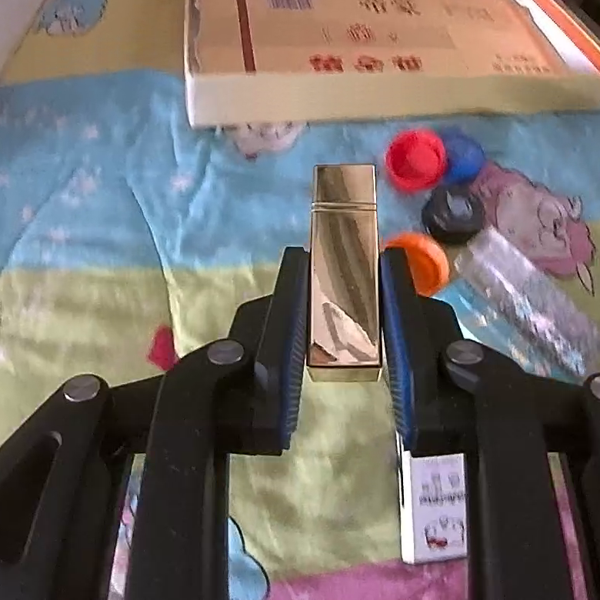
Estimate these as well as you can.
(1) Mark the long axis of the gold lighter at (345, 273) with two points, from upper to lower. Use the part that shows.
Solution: (344, 164) and (345, 381)
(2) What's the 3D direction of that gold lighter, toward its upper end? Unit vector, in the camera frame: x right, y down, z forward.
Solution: [0.05, -0.94, 0.35]
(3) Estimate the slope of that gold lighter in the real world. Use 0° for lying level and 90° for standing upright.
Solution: 5 degrees.
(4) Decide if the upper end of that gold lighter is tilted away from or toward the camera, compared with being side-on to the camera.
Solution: Away from the camera.
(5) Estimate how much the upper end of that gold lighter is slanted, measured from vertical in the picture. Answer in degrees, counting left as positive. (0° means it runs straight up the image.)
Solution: 0
